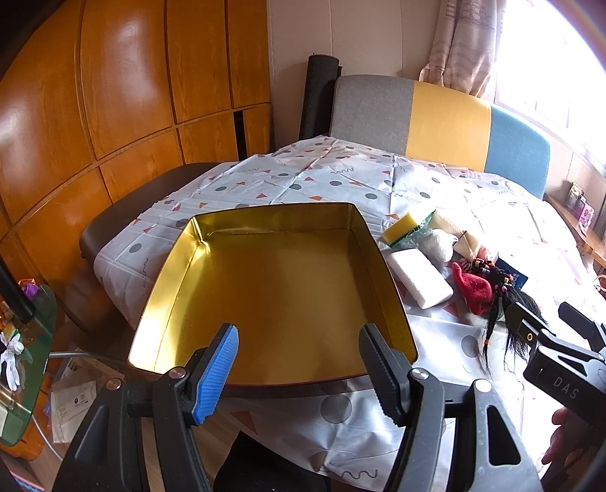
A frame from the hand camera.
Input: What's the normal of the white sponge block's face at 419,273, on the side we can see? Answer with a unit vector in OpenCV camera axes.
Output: [0.00, -0.77, -0.64]
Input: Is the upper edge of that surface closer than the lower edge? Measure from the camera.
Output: No.
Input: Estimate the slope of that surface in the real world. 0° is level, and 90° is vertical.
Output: 2 deg.
